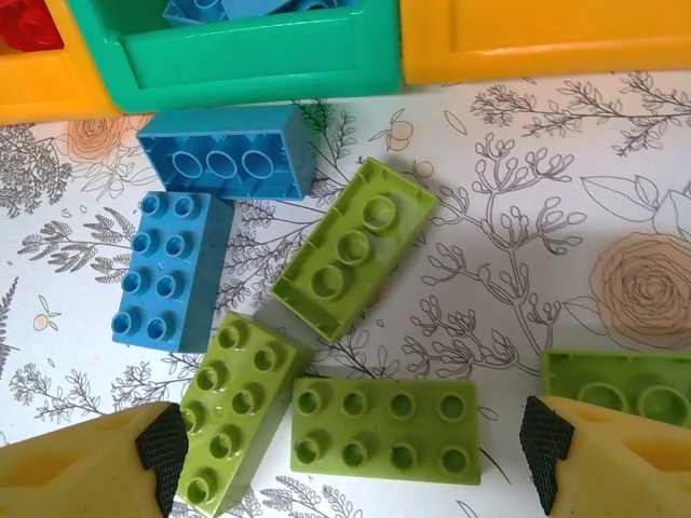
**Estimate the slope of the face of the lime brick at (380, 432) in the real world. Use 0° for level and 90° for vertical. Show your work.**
Normal (right, down, forward): [-0.25, -0.22, -0.94]
Up: [-0.26, -0.23, -0.94]
Result: 1 deg

